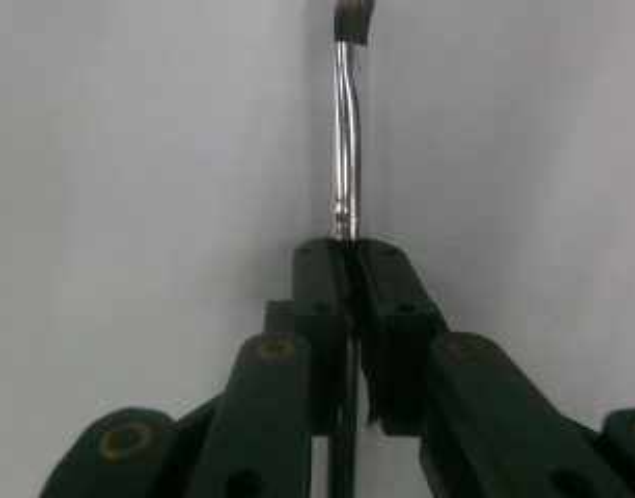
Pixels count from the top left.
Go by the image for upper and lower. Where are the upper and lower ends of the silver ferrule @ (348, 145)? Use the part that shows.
(351, 42) and (345, 239)
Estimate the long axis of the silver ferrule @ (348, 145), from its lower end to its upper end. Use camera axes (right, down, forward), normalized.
[0.02, -0.98, -0.21]
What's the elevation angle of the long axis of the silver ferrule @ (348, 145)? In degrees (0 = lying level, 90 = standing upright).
0 deg
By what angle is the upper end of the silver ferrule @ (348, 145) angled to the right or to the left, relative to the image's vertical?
2 deg right
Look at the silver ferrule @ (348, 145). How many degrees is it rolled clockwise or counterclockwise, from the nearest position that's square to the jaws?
1 deg CW
